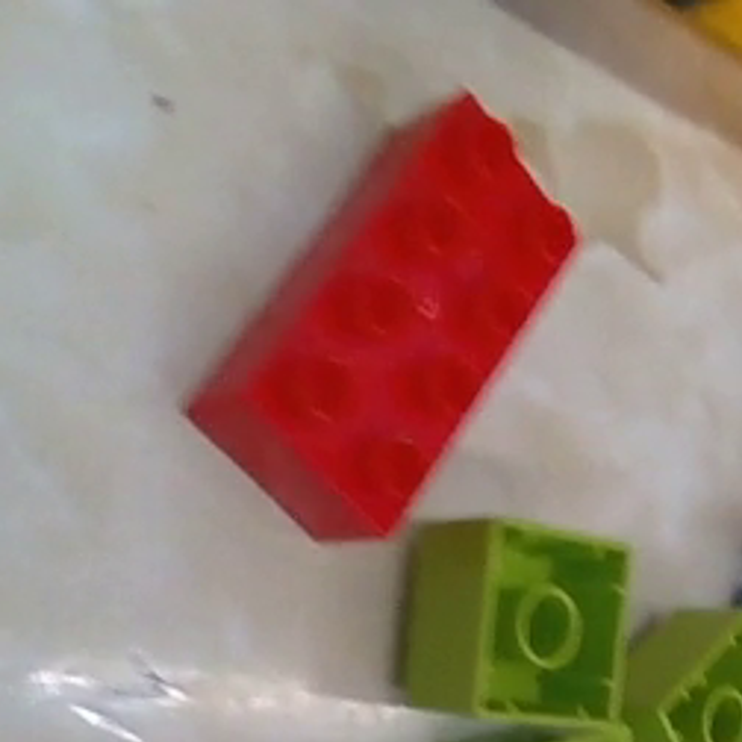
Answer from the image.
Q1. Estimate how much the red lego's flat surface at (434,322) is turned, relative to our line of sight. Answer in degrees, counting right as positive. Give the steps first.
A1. Normal (right, down, forward): x=0.58, y=-0.13, z=-0.81
Result: 39

